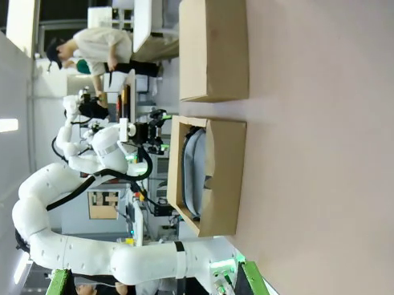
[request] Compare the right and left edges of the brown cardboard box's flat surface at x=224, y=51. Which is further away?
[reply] right
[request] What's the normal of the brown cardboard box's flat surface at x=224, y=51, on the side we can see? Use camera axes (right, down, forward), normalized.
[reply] (0.30, 0.10, -0.95)
